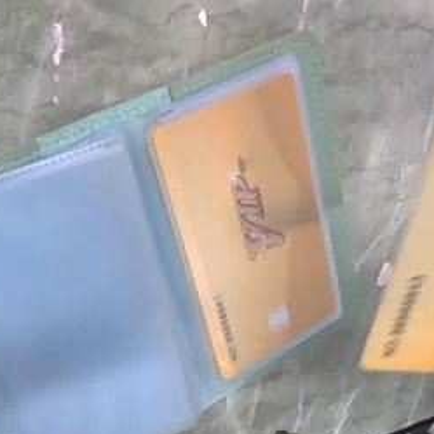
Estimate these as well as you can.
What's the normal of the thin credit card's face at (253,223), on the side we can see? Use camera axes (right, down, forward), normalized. x=0.60, y=0.09, z=-0.79
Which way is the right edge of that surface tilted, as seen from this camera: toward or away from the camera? away from the camera
